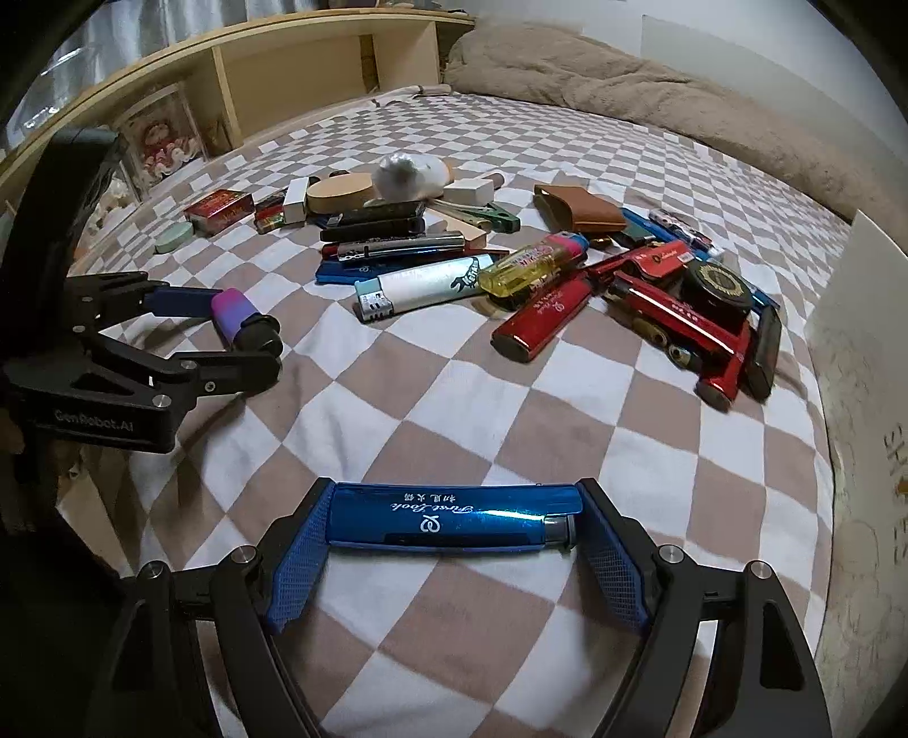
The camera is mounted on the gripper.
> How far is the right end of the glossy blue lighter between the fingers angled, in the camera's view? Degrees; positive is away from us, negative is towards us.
0
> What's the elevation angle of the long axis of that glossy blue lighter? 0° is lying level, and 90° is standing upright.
2 degrees
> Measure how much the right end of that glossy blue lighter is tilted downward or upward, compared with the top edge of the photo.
0 degrees
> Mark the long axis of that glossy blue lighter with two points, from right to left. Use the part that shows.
(583, 515) and (326, 514)
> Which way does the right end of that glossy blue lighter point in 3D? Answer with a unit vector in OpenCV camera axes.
x=1.00, y=0.00, z=-0.01
